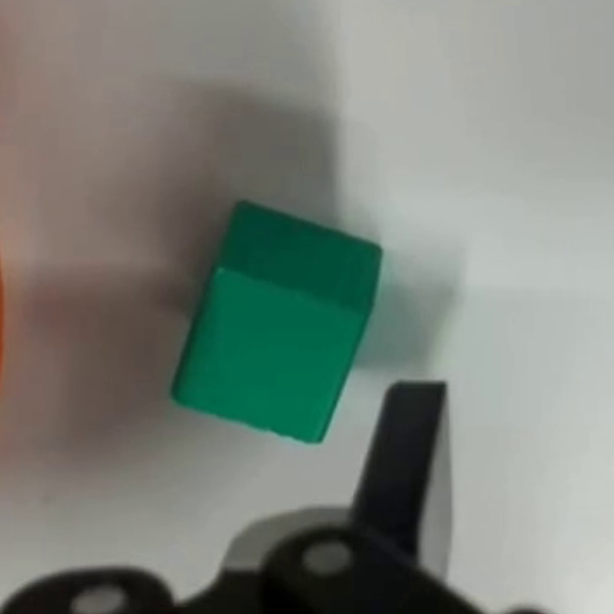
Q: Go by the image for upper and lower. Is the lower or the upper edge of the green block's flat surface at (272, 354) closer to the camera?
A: upper
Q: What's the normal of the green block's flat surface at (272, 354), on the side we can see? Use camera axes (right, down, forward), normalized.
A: [-0.11, 0.45, -0.89]
